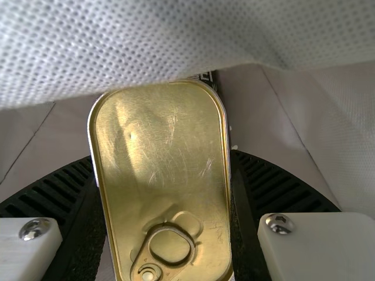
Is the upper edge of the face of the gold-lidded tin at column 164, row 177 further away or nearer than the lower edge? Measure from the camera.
Nearer.

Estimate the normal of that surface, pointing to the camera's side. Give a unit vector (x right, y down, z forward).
(0.11, 0.07, -0.99)

